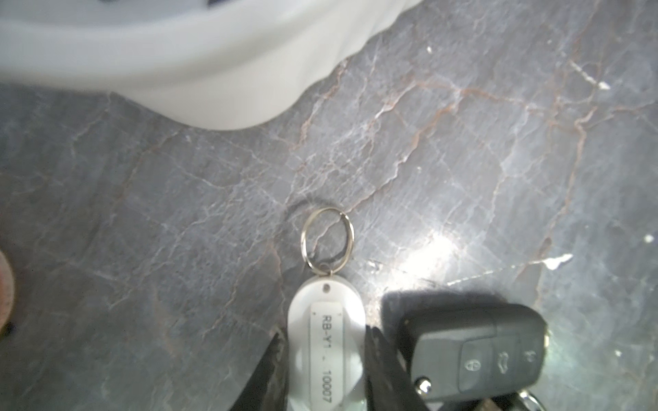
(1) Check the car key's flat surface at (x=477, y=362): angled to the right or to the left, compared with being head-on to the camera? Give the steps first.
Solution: Normal (right, down, forward): (0.17, 0.04, -0.98)
Result: To the right.
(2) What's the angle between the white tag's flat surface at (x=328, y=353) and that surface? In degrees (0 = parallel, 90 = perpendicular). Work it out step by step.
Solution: Normal (right, down, forward): (0.05, -0.05, -1.00)
Other normal: (0.17, 0.04, -0.98)
Result: 9°.
